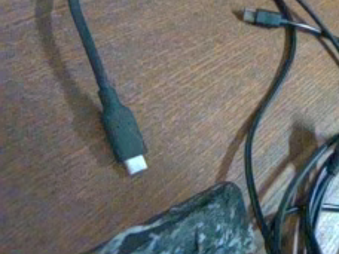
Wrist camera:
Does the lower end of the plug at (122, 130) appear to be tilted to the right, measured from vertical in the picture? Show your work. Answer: Ends: lower (139, 172); upper (104, 88)
Result: Yes
